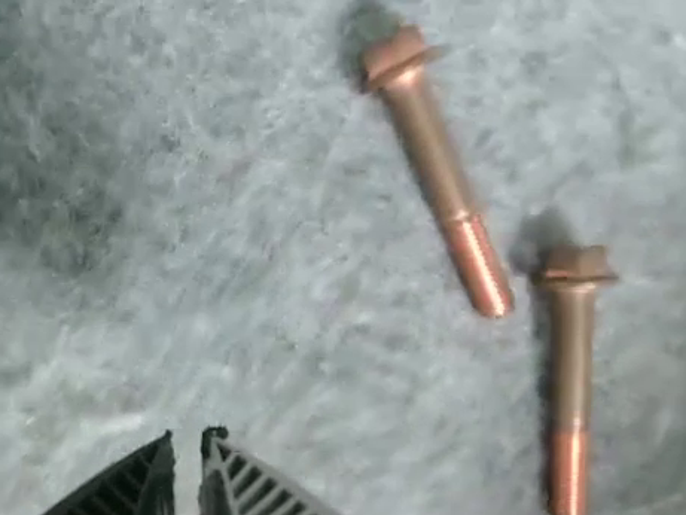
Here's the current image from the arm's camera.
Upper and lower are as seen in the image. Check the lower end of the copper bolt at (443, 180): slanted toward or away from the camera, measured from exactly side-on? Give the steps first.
Ends: lower (499, 317); upper (384, 37)
Axis, upper to lower (right, down, forward): x=0.42, y=0.89, z=0.18
Result: Away.
